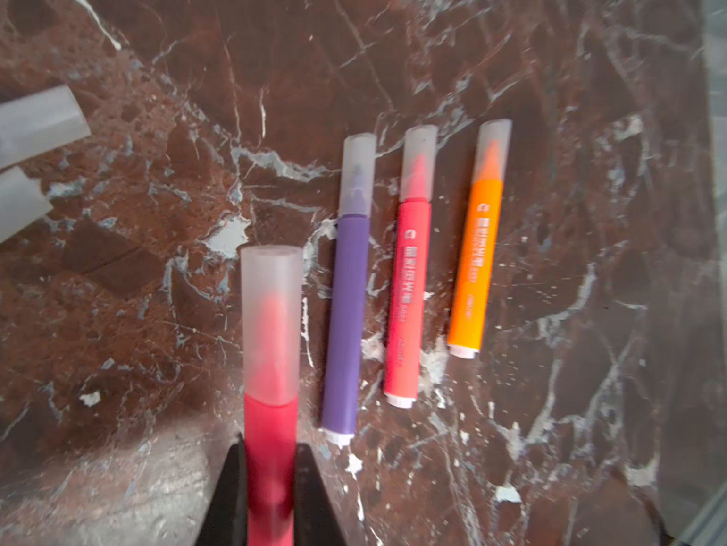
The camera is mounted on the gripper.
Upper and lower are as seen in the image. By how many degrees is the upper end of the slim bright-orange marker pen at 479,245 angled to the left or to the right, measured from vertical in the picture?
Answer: To the right by 8°
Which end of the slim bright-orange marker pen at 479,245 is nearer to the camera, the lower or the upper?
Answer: The lower end
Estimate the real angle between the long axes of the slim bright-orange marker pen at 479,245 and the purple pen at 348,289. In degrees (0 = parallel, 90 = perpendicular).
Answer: 8°
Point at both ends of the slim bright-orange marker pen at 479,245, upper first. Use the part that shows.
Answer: 498,120 and 462,358
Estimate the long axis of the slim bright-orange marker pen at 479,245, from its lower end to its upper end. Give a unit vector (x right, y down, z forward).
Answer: x=0.18, y=-0.97, z=0.19
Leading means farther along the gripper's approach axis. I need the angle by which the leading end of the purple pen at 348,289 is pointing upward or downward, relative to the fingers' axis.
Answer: Upward by 61°
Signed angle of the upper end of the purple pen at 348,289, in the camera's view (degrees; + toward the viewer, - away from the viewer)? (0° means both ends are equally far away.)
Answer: -3
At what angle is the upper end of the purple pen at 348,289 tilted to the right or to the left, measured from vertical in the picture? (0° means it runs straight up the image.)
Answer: To the right by 4°
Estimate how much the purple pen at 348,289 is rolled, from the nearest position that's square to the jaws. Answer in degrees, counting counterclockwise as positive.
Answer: -6
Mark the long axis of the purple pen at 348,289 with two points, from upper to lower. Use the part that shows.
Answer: 360,133 and 337,445
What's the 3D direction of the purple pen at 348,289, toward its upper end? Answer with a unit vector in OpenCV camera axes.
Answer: x=0.07, y=-0.99, z=0.10
